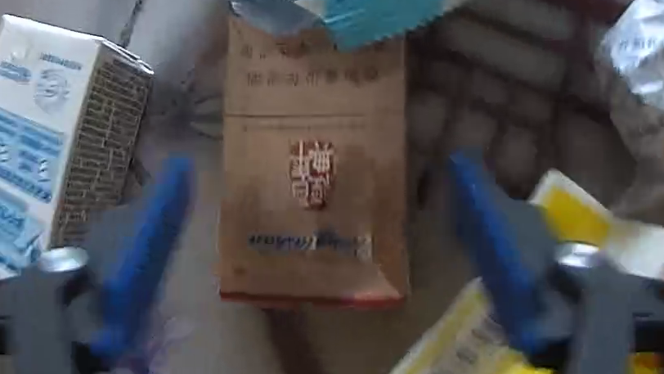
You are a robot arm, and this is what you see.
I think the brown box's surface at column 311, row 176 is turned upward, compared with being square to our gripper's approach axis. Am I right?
Yes

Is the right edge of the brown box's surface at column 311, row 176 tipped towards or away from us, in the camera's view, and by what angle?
11° towards us

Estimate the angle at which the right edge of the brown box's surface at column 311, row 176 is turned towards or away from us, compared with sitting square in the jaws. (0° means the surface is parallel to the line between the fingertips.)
10° towards us

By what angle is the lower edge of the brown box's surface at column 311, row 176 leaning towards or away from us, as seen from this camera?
3° towards us

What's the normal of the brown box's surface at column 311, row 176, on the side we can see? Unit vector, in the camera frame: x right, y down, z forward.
(-0.15, -0.03, -0.99)

